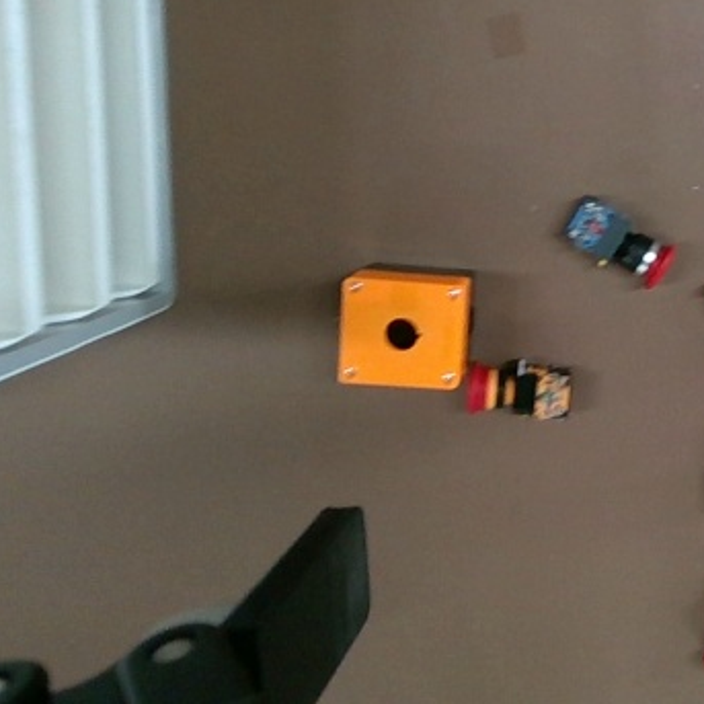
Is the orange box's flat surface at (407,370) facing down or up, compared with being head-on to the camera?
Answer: down
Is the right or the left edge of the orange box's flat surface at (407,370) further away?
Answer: the left edge
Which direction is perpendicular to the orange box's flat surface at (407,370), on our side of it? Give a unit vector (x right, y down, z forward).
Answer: x=-0.24, y=0.26, z=-0.94
